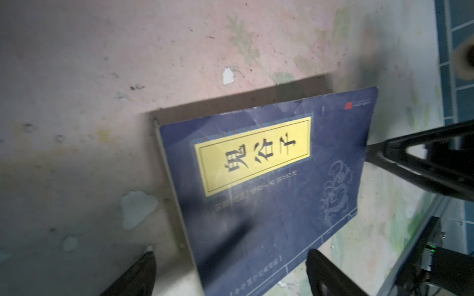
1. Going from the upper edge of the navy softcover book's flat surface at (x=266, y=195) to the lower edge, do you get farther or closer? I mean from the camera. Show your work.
Normal (right, down, forward): [0.51, 0.08, -0.85]
Result: farther
